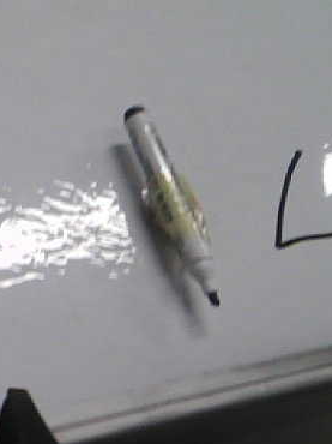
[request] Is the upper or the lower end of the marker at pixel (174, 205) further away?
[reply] the upper end
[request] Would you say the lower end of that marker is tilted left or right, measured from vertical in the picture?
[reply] right
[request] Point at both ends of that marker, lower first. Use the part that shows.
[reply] (220, 304) and (130, 107)
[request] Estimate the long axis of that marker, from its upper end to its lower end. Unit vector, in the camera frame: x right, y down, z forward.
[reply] x=0.37, y=0.85, z=-0.36
